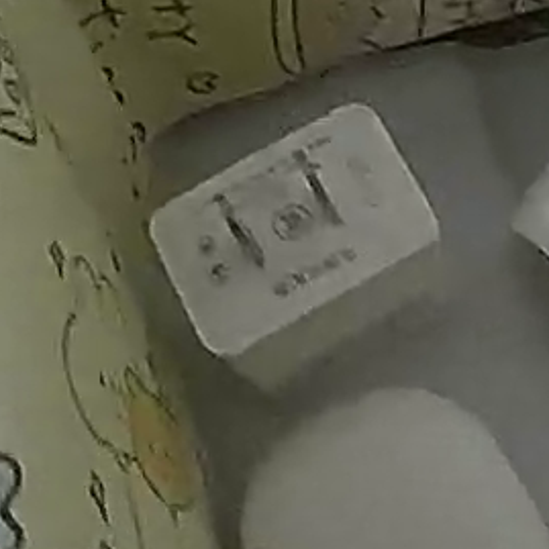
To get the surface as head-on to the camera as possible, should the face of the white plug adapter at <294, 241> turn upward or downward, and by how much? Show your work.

Normal (right, down, forward): [-0.23, -0.25, -0.94]
Result: Turn it 16 degrees down.

